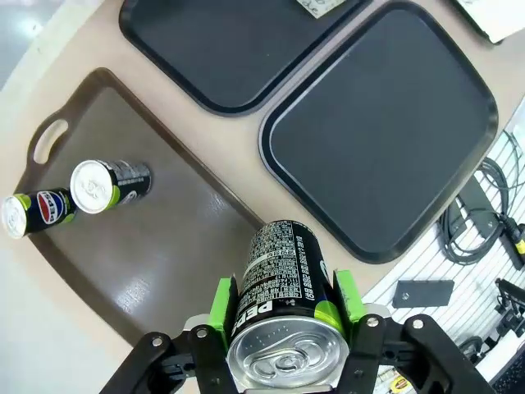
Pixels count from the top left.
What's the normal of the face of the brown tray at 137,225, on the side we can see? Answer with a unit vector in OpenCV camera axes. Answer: [0.01, 0.15, -0.99]
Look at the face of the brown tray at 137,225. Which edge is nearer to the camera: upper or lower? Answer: The upper edge
